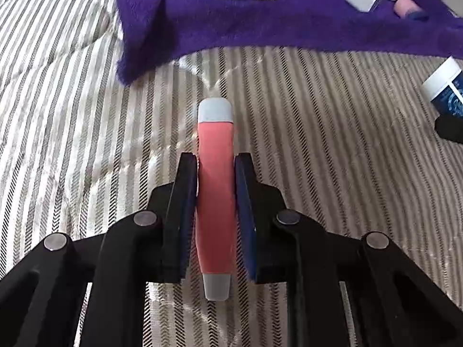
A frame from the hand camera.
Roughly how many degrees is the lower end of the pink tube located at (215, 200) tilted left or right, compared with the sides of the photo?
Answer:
0°
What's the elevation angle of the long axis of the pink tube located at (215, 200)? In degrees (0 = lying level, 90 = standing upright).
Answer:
7°
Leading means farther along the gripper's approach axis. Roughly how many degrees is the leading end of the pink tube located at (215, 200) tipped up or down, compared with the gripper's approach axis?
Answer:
46° up
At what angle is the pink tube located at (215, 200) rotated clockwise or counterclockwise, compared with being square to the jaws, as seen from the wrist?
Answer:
0°
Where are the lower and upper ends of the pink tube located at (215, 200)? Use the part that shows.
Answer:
(215, 300) and (216, 98)
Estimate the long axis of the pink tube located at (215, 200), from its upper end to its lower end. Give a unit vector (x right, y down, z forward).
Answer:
(0.01, 0.98, -0.21)
